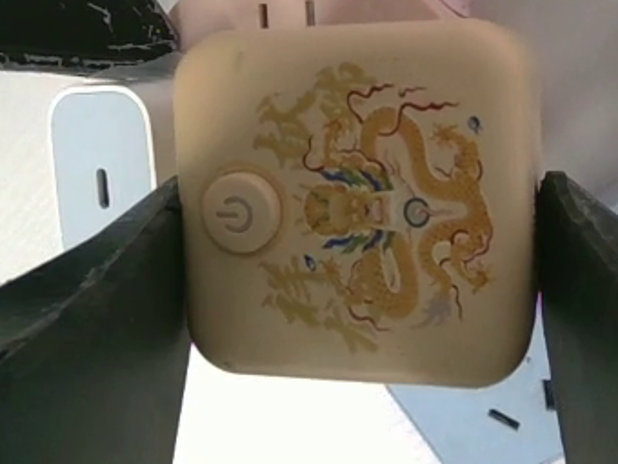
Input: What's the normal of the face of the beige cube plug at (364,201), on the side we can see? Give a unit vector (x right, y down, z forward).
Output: (-0.19, 0.16, -0.97)
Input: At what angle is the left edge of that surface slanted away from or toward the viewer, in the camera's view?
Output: 7 deg away.
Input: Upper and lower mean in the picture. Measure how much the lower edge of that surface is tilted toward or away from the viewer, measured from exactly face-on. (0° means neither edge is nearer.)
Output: 7 deg away.
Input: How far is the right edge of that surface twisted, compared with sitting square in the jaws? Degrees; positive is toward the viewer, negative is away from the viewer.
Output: 6
